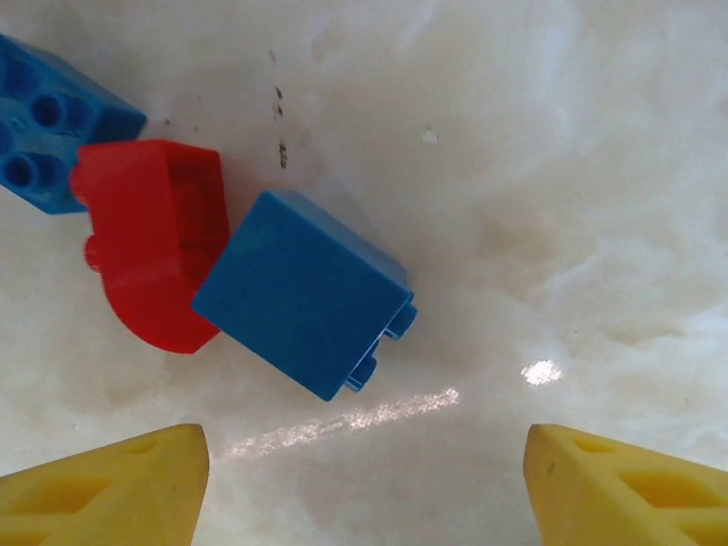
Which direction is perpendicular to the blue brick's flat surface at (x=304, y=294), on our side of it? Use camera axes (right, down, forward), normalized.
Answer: (-0.05, 0.15, -0.99)
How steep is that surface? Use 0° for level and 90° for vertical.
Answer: 2 degrees.
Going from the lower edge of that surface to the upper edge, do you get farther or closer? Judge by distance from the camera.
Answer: Closer.
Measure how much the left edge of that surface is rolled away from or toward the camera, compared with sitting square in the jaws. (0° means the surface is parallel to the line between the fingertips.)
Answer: 3 degrees away from the camera.
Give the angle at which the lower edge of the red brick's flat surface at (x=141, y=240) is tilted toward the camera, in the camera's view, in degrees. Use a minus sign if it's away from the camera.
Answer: -8
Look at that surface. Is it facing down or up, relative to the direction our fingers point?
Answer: Up.
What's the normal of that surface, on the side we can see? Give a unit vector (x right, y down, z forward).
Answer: (-0.04, 0.18, -0.98)
